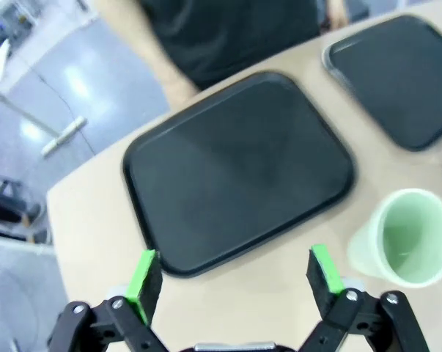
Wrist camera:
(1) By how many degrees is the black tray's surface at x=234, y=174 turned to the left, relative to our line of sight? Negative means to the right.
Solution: 11
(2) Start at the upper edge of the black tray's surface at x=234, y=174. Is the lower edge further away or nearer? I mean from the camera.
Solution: nearer
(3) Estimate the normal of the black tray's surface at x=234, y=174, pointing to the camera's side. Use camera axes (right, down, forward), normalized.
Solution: [-0.23, -0.34, -0.91]
